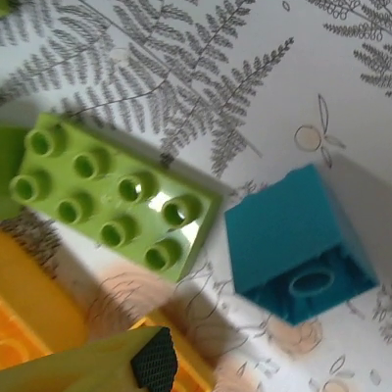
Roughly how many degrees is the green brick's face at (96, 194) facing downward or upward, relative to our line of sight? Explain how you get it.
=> Normal (right, down, forward): (-0.38, 0.10, -0.92)
Result: Downward by 7°
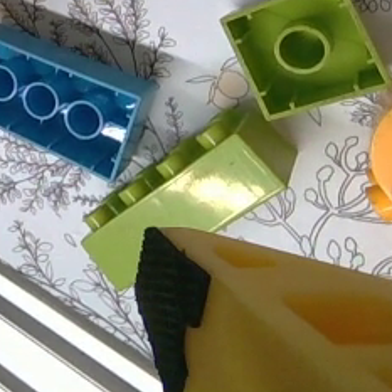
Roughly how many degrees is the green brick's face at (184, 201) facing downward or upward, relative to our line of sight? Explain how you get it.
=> Normal (right, down, forward): (-0.23, 0.34, -0.91)
Result: Downward by 21°
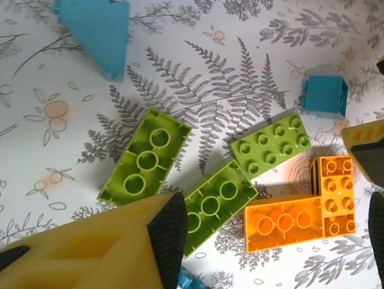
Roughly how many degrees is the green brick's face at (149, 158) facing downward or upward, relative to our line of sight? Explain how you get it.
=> Normal (right, down, forward): (0.13, -0.04, -0.99)
Result: 0°
